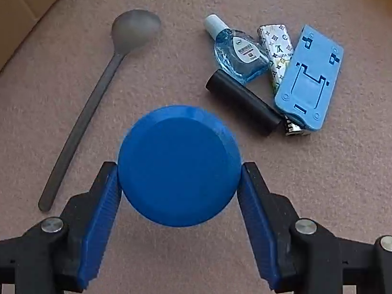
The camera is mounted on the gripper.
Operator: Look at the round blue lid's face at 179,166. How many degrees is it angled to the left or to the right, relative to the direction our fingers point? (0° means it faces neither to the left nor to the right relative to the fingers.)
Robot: 1° left.
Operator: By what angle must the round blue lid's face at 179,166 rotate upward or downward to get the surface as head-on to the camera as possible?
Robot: Turn it 7° up.
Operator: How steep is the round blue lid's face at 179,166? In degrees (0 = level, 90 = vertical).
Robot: 16°.
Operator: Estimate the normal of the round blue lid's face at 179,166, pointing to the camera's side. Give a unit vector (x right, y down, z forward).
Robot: (0.04, 0.06, -1.00)
